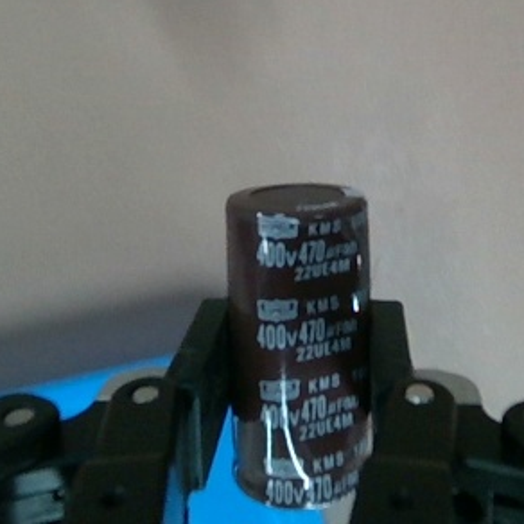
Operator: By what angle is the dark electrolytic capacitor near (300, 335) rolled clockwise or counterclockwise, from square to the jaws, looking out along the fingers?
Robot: 0 degrees
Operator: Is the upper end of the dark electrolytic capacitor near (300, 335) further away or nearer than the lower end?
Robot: Nearer
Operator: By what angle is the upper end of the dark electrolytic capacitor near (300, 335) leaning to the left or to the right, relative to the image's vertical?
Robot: 1 degree to the left
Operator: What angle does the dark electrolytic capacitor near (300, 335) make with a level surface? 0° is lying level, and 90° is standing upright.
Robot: 9 degrees
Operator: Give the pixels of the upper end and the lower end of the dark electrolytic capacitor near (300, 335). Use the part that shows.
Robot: (297, 184) and (304, 507)
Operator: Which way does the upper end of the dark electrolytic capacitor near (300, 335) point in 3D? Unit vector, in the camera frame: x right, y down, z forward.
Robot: (-0.04, -0.95, -0.30)
